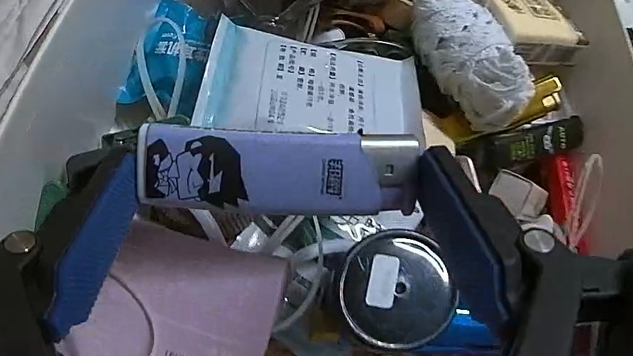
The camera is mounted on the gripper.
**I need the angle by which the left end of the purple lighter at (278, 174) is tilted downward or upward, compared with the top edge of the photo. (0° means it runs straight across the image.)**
3 degrees upward.

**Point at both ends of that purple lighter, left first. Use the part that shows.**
(135, 161) and (422, 177)

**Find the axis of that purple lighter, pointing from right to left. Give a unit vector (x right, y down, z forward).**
(-0.99, -0.04, -0.10)

